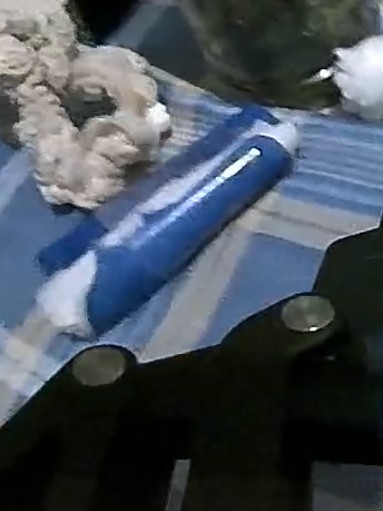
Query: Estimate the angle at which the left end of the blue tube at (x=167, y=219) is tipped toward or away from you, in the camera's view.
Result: 4 degrees toward me
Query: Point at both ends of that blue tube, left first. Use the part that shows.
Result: (x=49, y=320) and (x=287, y=117)
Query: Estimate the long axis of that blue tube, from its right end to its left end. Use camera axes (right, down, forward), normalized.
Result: x=-0.75, y=0.66, z=-0.05
